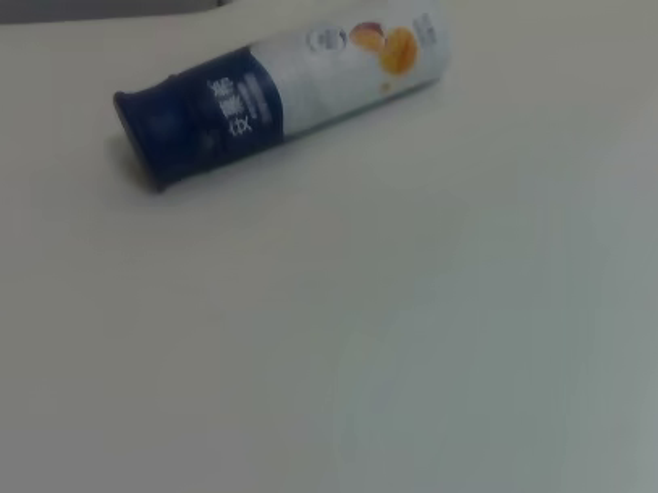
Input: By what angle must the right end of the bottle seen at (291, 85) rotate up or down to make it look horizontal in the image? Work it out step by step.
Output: Ends: right (446, 30); left (131, 142)
Result: Turn it 20° down.
